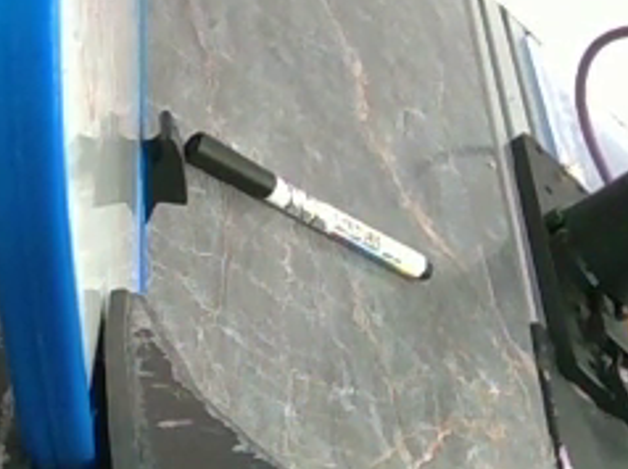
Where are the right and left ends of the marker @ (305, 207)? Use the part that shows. (429, 274) and (185, 143)
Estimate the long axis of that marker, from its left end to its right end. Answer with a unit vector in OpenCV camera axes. x=0.65, y=0.34, z=0.68
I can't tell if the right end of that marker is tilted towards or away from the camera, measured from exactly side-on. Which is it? away
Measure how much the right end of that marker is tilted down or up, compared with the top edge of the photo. down by 28 degrees
